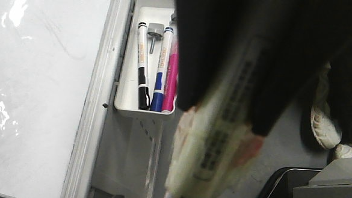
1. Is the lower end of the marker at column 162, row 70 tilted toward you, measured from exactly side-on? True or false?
True
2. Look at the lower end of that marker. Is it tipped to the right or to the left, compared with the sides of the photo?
To the left
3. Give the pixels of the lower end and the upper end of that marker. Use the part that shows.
column 155, row 111 and column 169, row 27
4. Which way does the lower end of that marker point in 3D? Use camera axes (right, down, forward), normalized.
(-0.12, 0.88, -0.46)
